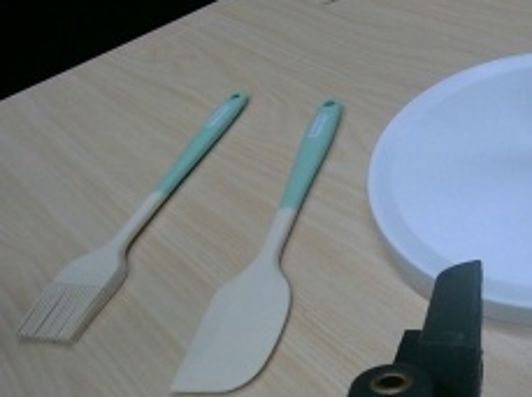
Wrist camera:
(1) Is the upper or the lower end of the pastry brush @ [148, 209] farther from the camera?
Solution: Upper.
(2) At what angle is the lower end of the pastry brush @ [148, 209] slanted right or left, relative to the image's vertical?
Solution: 39 degrees left.
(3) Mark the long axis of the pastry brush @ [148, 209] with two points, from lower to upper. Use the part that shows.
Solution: [38, 344] and [243, 93]
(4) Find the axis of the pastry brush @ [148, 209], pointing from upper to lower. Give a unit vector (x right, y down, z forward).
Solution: [-0.41, 0.69, -0.60]
